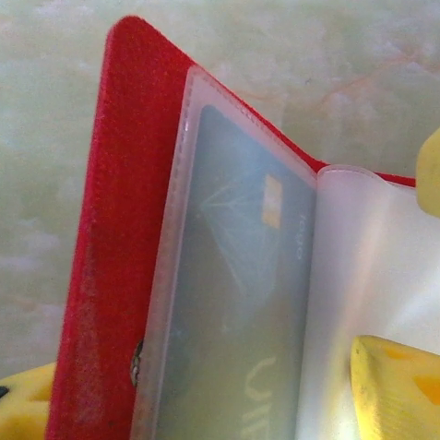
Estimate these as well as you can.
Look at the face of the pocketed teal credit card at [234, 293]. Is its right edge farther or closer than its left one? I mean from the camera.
farther
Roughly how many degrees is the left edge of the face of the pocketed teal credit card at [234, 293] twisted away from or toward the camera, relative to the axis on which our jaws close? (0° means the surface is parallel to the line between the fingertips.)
53 degrees toward the camera
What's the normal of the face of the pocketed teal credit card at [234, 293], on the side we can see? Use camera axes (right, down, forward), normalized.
[0.72, -0.05, -0.69]
